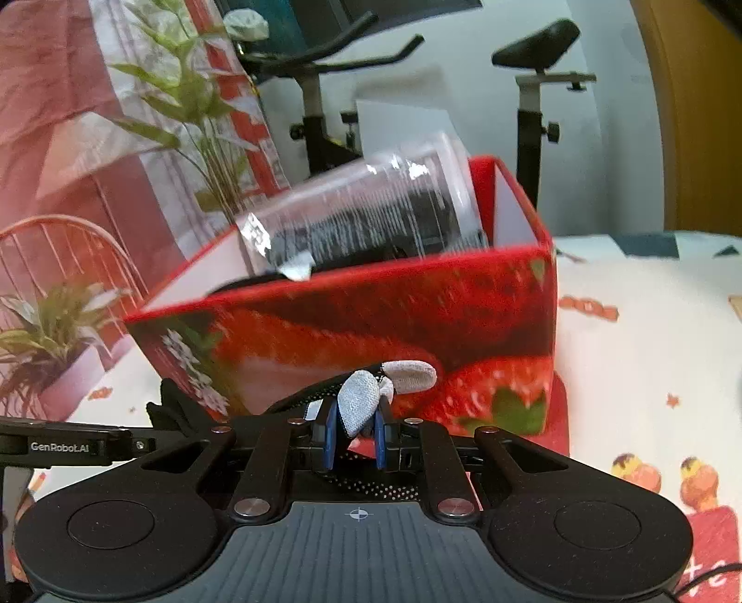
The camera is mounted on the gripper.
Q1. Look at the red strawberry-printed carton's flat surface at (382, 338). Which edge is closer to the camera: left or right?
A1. The right edge

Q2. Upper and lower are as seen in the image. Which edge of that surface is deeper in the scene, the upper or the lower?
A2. The lower edge

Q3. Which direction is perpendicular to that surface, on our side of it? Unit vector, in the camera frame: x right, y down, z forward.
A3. (-0.23, 0.55, -0.80)

